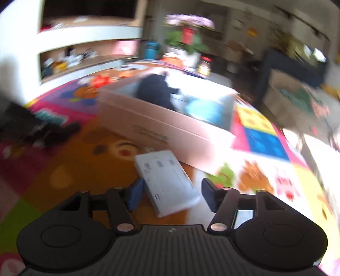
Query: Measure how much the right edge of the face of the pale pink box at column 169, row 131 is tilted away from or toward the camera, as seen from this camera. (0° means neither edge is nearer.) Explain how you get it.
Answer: Normal (right, down, forward): [-0.39, 0.46, -0.80]
Result: toward the camera by 26 deg
